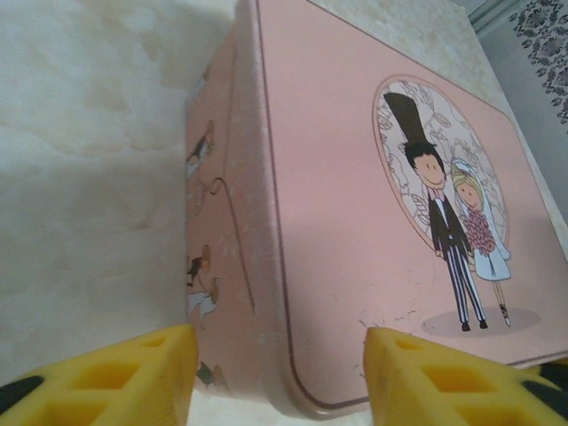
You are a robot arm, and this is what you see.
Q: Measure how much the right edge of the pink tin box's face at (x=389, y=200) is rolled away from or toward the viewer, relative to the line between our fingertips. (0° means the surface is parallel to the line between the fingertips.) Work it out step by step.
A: Normal (right, down, forward): [0.55, -0.34, -0.77]
Line between the fingertips: [1.00, 0.01, 0.01]
Result: 33° away from the viewer.
